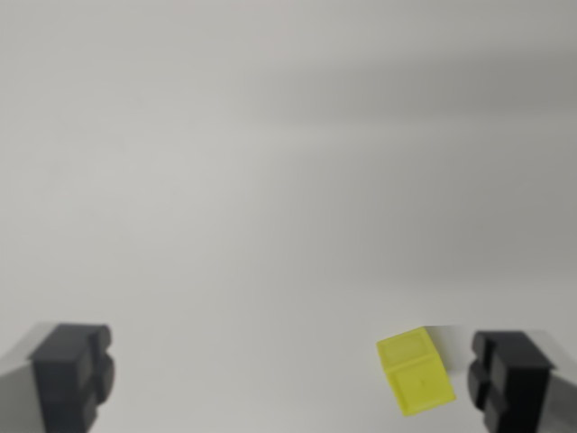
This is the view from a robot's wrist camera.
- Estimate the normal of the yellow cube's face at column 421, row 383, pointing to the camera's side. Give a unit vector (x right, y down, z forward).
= [-0.04, 0.18, -0.98]
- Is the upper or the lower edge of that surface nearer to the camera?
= the upper edge
